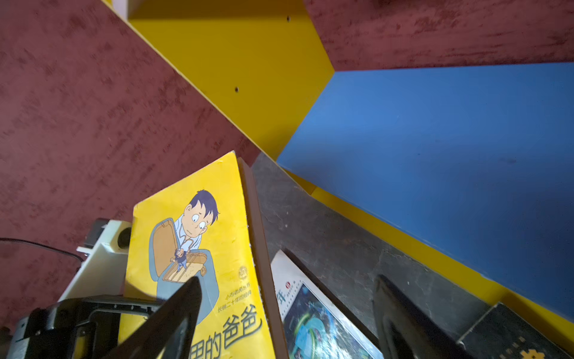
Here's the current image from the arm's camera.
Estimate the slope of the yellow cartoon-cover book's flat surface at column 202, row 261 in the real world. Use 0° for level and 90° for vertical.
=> 17 degrees
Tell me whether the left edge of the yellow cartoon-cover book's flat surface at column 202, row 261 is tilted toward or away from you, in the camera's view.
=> away
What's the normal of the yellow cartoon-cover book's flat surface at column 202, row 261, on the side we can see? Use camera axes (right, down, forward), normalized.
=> x=-0.35, y=-0.35, z=-0.87
